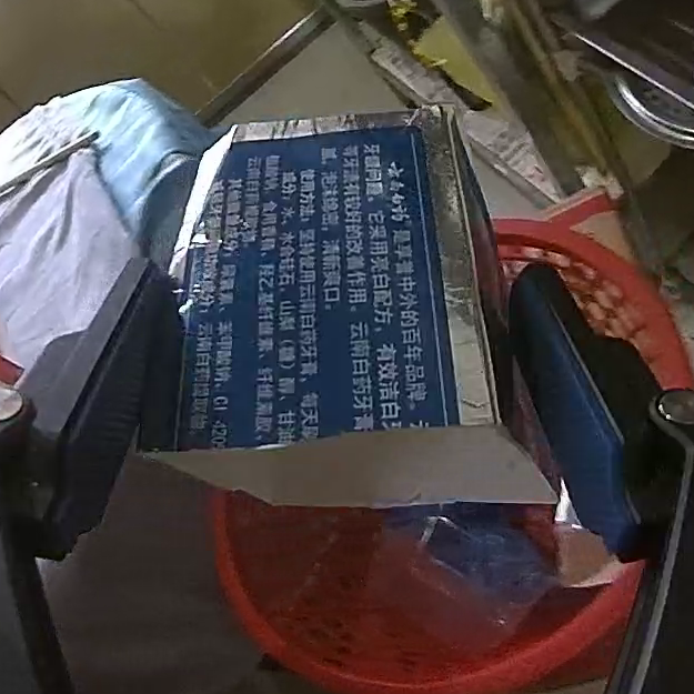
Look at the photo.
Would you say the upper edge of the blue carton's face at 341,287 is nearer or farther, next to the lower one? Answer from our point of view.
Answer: Farther.
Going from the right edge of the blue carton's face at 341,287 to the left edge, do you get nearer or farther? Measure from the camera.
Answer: Farther.
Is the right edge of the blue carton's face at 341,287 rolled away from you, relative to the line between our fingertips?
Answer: No.
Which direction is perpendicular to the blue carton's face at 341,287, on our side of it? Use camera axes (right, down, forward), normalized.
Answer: (-0.15, -0.43, -0.89)
